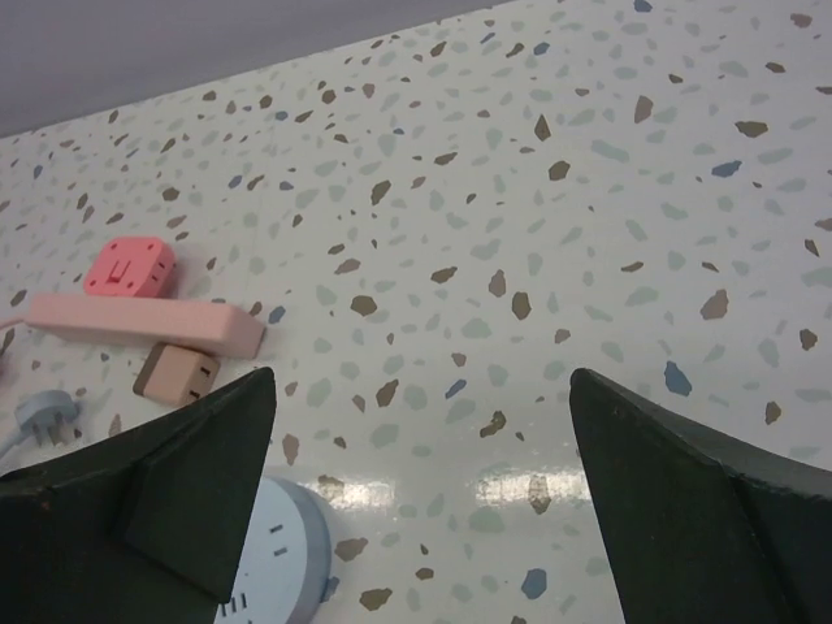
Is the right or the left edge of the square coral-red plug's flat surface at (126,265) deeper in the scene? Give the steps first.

Normal (right, down, forward): [-0.27, -0.48, -0.83]
Result: Left.

